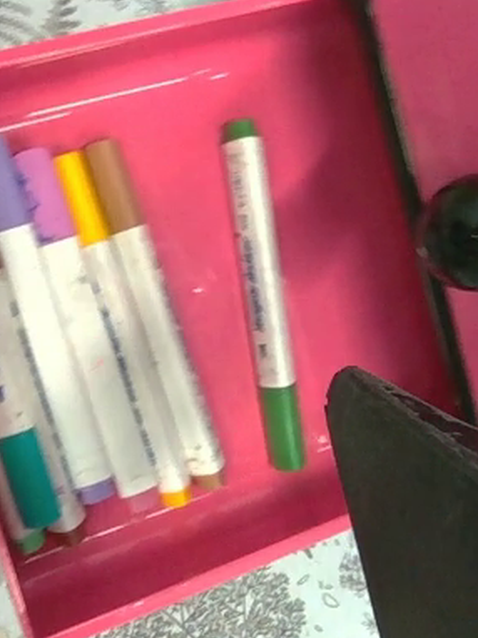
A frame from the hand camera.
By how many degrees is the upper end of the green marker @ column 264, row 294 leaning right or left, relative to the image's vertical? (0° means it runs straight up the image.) 8° left
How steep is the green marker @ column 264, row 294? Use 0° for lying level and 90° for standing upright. 2°
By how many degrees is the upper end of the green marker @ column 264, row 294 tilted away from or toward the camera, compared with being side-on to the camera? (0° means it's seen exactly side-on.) 4° toward
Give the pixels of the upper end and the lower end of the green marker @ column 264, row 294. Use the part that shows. column 239, row 119 and column 287, row 471
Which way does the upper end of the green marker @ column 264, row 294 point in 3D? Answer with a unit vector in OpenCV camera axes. (-0.13, -0.99, -0.10)
